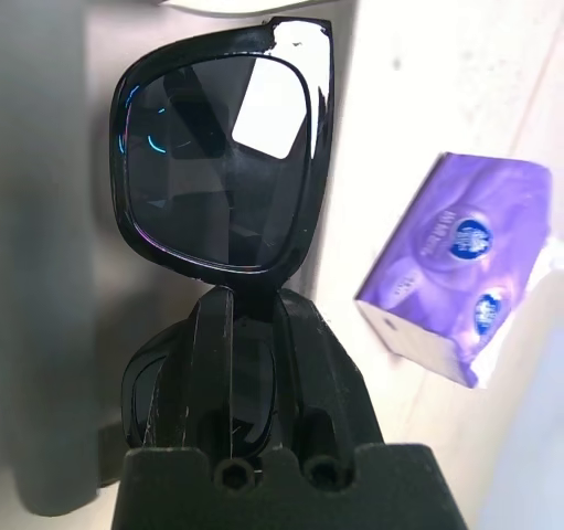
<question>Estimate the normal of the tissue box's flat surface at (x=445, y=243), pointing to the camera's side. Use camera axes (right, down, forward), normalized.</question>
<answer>x=-0.40, y=-0.46, z=-0.79</answer>
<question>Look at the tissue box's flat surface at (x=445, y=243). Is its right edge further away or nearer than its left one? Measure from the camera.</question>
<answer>Nearer</answer>
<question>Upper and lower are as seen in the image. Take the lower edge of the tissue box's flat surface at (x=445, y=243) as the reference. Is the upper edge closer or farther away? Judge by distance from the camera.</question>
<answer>Farther away</answer>
